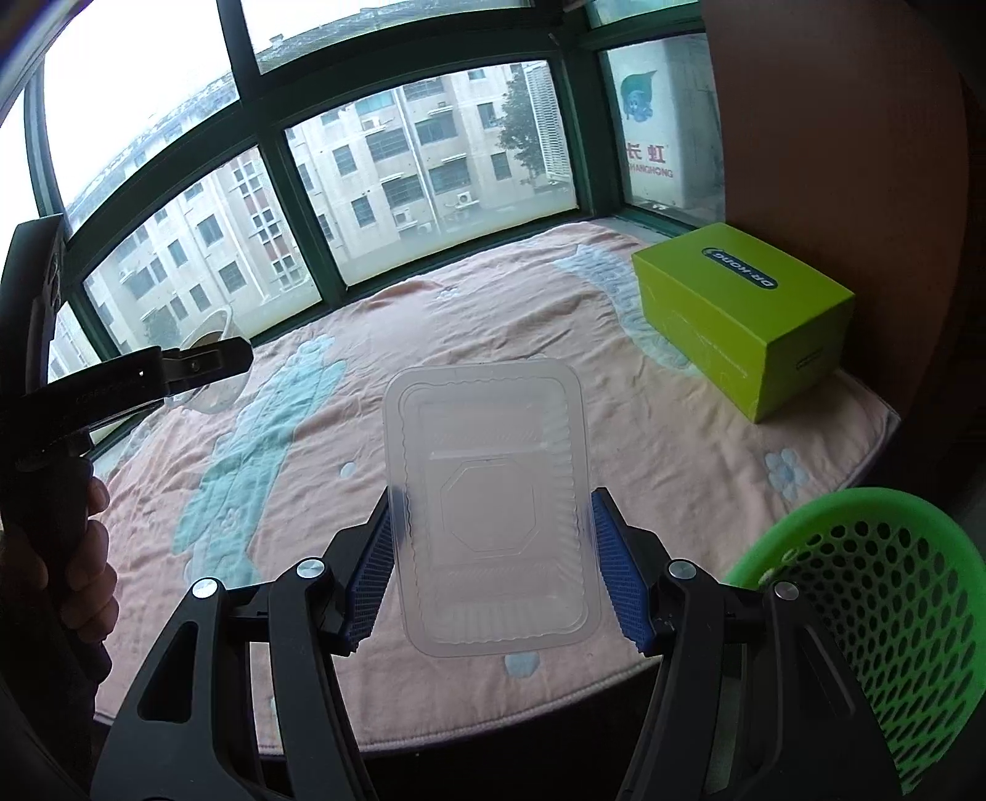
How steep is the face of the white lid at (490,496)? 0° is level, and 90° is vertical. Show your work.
Normal (right, down, forward): x=0.06, y=-0.16, z=-0.99
Up: x=-0.25, y=-0.73, z=-0.64
Result: 43°.

